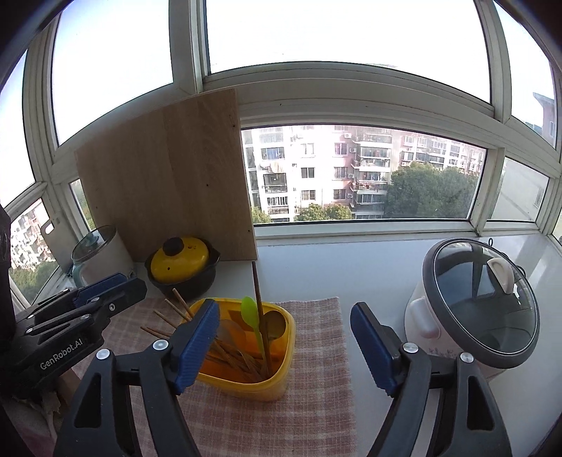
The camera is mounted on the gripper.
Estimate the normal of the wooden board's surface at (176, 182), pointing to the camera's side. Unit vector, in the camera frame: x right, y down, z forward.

[-0.04, 0.47, -0.88]

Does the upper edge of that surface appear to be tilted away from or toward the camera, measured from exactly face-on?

toward

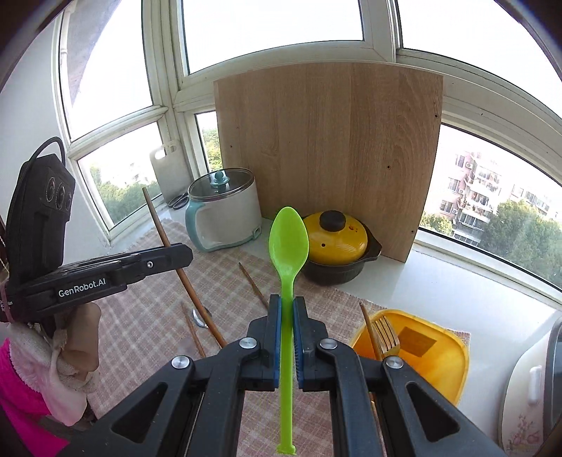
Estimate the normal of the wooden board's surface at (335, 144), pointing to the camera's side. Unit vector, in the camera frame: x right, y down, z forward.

[-0.55, 0.47, -0.69]

